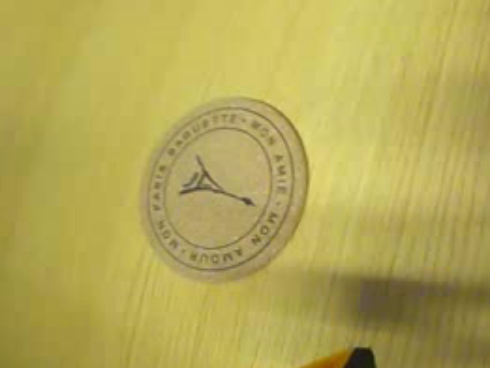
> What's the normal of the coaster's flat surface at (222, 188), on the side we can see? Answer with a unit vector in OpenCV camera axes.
x=-0.54, y=-0.25, z=-0.80
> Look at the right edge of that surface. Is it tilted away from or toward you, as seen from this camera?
toward
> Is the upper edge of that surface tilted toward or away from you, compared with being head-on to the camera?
away
